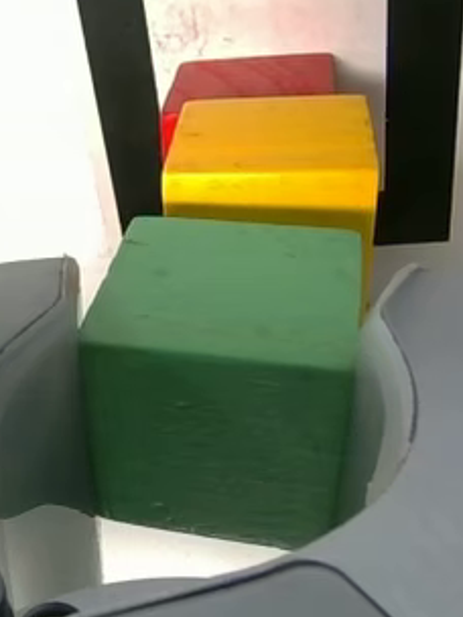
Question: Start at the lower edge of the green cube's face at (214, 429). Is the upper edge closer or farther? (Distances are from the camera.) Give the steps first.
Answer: Normal (right, down, forward): x=-0.15, y=0.47, z=-0.87
Result: Closer.

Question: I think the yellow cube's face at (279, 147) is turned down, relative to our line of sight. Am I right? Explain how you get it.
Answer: Normal (right, down, forward): x=-0.03, y=-0.82, z=-0.57
Result: No.

